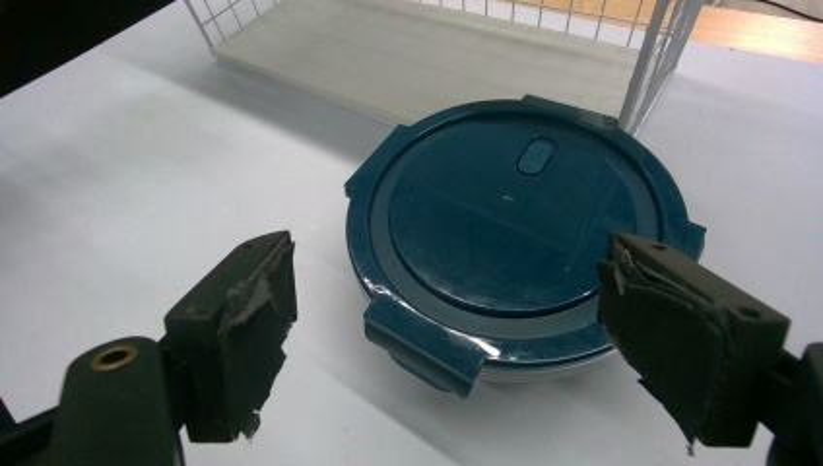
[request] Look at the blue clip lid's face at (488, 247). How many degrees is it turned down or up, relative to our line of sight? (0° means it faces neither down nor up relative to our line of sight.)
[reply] 31° up
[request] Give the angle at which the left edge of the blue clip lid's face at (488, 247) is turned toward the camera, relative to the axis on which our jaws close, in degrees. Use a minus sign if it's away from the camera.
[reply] -9
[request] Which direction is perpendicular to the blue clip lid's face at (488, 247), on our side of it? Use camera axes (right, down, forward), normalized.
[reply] [-0.14, -0.54, -0.83]
